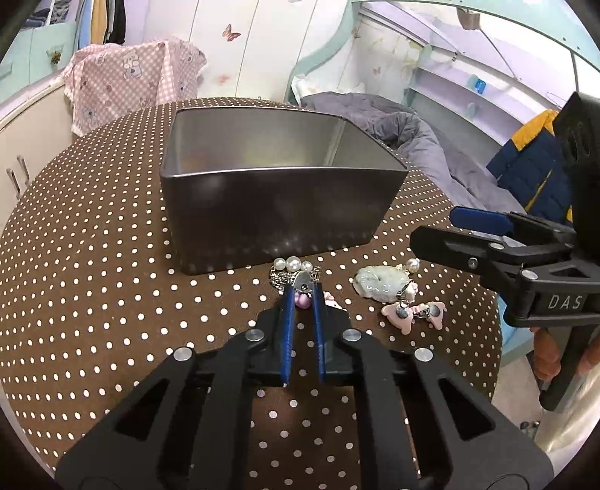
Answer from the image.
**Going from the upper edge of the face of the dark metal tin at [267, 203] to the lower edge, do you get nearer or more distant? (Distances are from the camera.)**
More distant

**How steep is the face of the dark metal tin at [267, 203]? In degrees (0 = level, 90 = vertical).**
89 deg

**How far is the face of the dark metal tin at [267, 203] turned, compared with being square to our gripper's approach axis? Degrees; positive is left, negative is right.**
-26

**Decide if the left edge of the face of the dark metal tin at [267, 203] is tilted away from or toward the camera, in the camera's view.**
Toward the camera

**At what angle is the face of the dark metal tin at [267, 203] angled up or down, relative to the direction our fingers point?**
Down by 34 deg

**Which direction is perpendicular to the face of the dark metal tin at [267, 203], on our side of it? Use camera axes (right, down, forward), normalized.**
(0.36, 0.74, -0.57)

